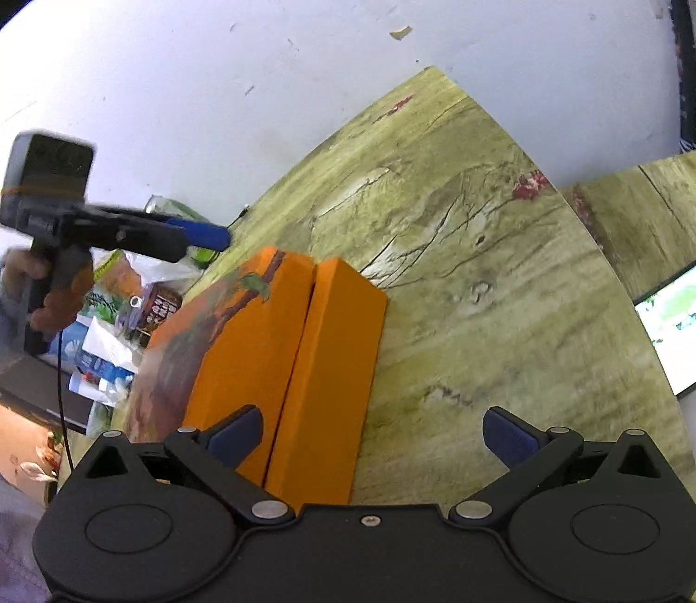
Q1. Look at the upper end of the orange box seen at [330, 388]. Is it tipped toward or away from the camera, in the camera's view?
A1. away from the camera

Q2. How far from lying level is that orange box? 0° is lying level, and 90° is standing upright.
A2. 2 deg

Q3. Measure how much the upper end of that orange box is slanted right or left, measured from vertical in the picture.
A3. 14 deg right

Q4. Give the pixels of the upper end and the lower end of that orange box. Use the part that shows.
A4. [363, 265] and [300, 510]

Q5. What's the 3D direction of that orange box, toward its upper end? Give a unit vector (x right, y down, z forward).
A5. [0.24, -0.85, 0.46]

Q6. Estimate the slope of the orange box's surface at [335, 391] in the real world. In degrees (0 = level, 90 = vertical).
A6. 89 deg

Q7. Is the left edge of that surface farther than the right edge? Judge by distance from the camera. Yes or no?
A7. no

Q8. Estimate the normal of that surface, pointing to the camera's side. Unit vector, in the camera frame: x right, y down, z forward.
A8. [0.71, -0.18, -0.68]

